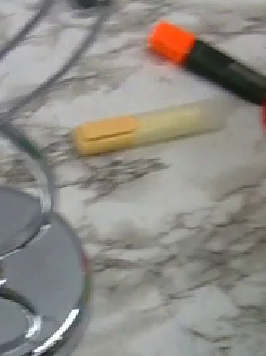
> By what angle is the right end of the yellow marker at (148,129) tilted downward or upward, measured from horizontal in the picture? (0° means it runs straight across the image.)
up by 11°
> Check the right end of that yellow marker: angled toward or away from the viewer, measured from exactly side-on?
away
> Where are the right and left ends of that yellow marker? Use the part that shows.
(226,114) and (75,143)
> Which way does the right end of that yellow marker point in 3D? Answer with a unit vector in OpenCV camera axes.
(0.89, -0.17, 0.42)
